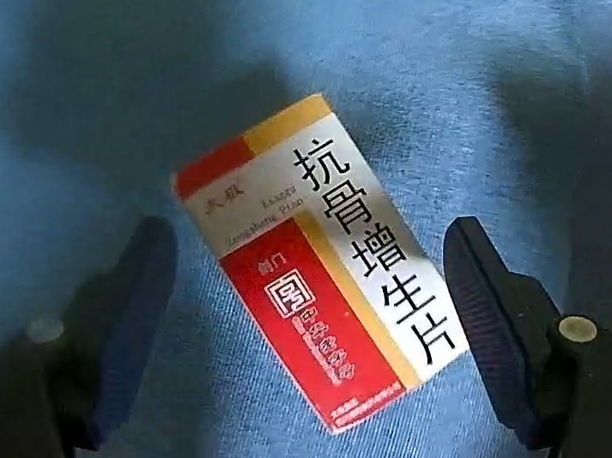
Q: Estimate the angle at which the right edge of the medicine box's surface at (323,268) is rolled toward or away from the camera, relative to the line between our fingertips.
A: away by 3°
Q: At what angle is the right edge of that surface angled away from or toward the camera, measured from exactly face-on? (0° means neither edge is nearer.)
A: away by 5°
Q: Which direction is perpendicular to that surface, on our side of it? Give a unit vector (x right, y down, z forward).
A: x=0.06, y=-0.04, z=-1.00
